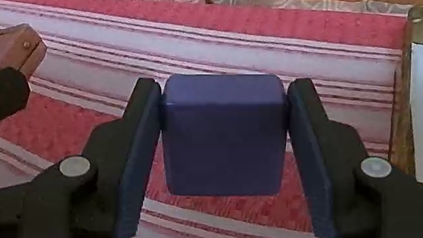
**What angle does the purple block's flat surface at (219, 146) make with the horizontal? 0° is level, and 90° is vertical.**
81 degrees

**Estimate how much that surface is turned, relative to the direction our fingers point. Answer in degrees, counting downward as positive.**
2

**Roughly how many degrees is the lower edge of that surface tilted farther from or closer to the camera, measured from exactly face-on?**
40 degrees farther

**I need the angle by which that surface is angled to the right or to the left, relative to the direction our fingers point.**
0 degrees

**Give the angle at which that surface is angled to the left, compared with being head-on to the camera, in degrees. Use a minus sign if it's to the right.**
0

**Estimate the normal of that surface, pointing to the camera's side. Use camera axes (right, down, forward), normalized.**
x=-0.01, y=0.59, z=-0.81

